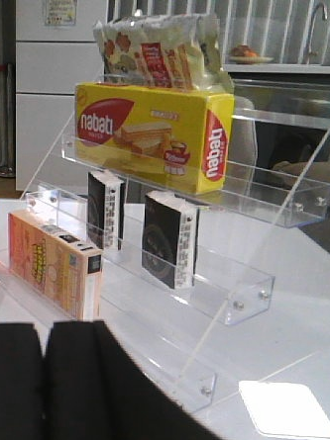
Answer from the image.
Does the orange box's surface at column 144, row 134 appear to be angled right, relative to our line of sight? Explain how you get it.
Normal (right, down, forward): (-0.69, 0.20, -0.70)
Result: no

